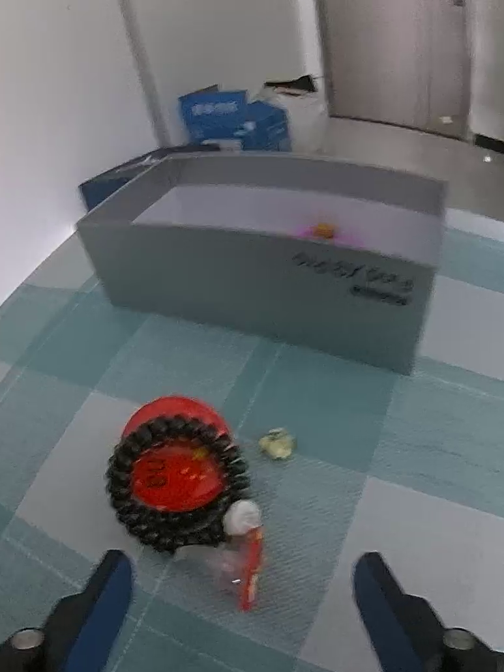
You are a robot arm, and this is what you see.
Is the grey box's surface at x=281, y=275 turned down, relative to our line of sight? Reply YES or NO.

YES

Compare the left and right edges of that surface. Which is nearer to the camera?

Right.

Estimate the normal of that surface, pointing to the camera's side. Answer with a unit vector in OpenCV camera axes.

(-0.42, 0.67, -0.61)

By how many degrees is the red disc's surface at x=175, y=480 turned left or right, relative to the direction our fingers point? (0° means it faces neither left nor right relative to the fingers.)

13° right.

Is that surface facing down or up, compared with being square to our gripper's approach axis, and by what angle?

14° up.

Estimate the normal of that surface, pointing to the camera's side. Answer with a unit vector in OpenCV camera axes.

(0.23, -0.26, -0.94)

